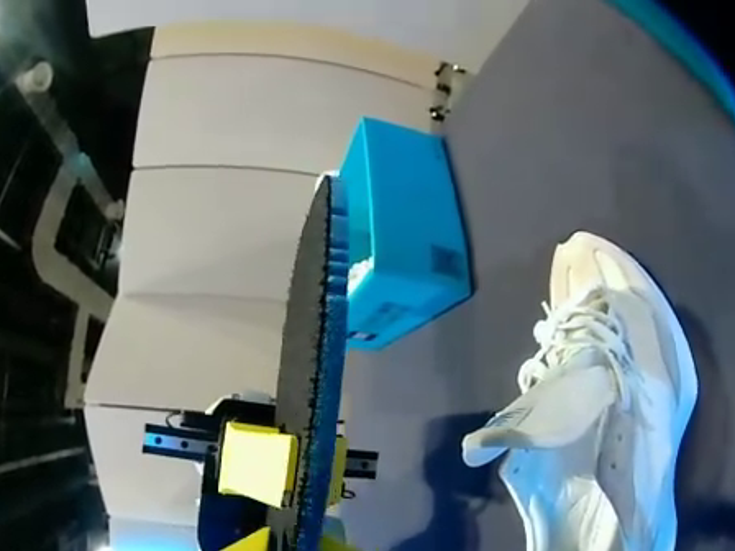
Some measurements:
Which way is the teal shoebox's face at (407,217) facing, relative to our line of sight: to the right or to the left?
to the right
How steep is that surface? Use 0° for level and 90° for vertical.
89°
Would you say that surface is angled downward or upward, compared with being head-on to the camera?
upward
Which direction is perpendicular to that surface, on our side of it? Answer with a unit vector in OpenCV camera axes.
(0.35, -0.41, -0.84)
